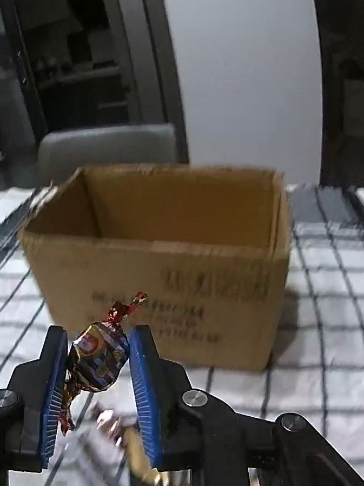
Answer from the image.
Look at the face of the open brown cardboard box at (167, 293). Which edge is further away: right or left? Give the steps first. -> Normal (right, down, forward): [-0.22, 0.60, -0.77]
Result: Left
